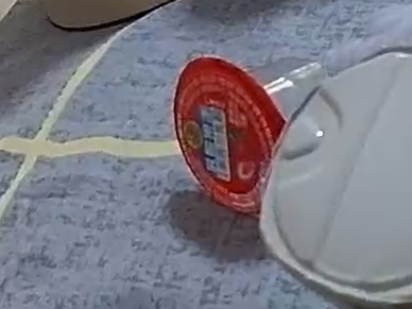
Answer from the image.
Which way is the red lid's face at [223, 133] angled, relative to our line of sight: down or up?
down
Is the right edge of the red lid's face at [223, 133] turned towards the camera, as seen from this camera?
yes
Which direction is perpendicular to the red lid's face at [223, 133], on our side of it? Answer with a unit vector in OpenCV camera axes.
x=-0.69, y=0.39, z=-0.61
